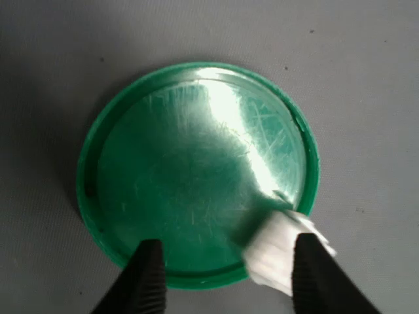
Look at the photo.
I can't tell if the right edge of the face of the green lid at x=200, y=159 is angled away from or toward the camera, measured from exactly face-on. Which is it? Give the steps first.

Normal (right, down, forward): [0.17, 0.31, -0.93]
Result: Away.

